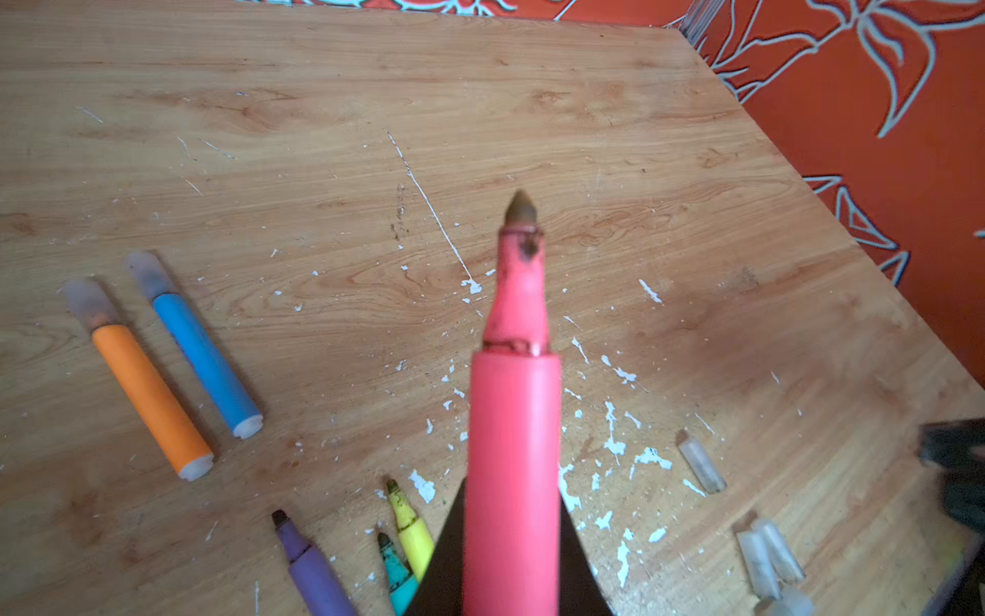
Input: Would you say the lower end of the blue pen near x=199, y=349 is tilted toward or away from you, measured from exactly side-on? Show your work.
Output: Ends: lower x=254, y=434; upper x=136, y=252
Axis, upper to lower (right, down, forward): x=0.67, y=0.72, z=-0.18
Result: Toward me.
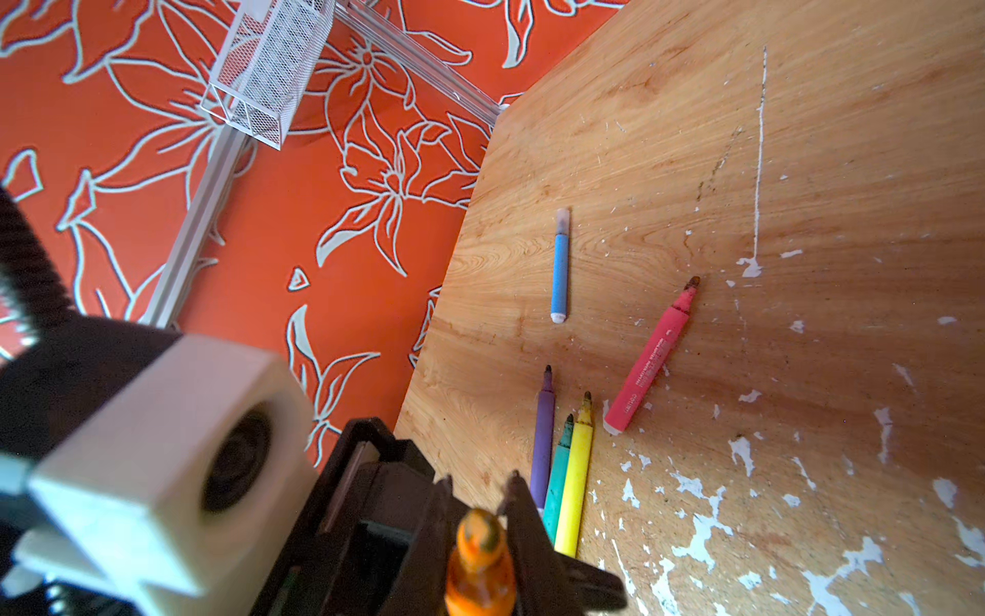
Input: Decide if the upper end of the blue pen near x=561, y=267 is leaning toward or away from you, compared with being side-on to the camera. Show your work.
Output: Ends: upper x=564, y=209; lower x=558, y=323
Axis, lower to upper (right, down, forward): x=0.14, y=-0.89, z=0.43
Result: Away from me.
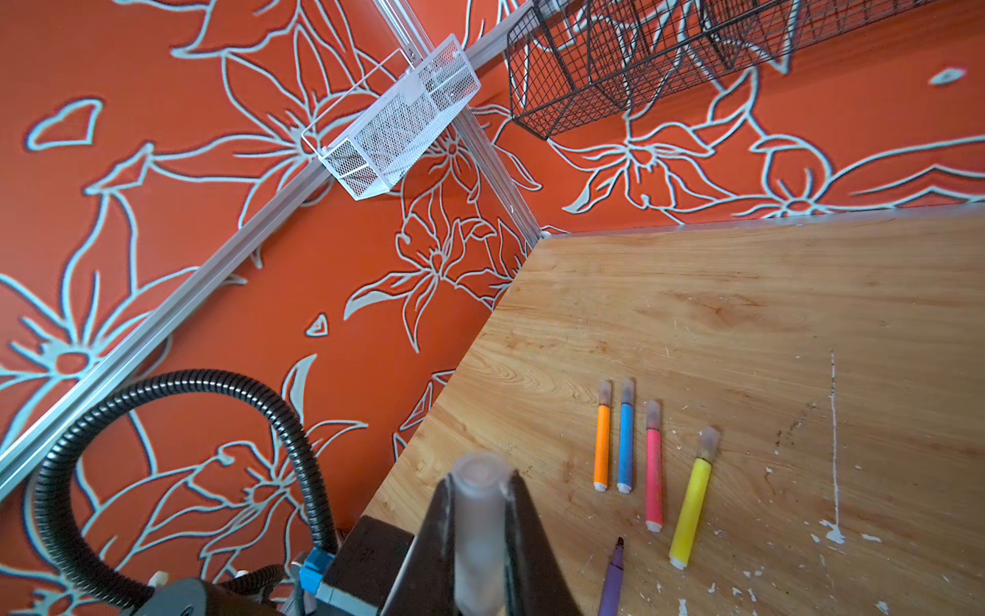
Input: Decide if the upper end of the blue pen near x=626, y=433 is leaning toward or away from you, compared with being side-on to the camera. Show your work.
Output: Ends: upper x=628, y=377; lower x=624, y=493
Axis, lower to upper (right, down, forward): x=0.28, y=-0.74, z=0.61
Result: Away from me.
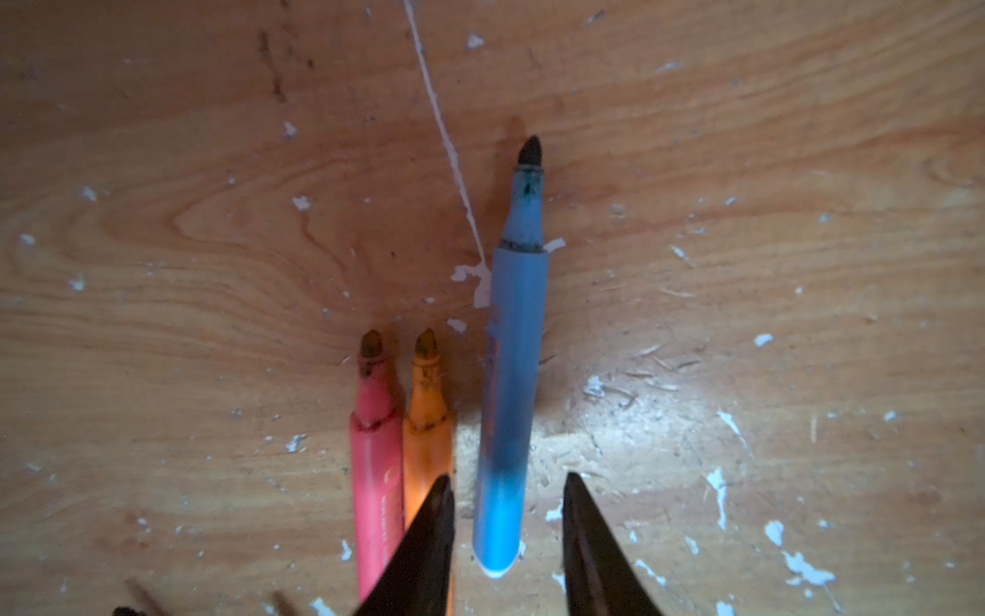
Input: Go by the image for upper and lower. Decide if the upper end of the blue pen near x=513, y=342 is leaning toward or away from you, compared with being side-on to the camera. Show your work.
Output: Ends: upper x=532, y=136; lower x=493, y=577
Axis, lower to upper (right, down, forward): x=0.08, y=-0.97, z=-0.23
Result: Toward me.
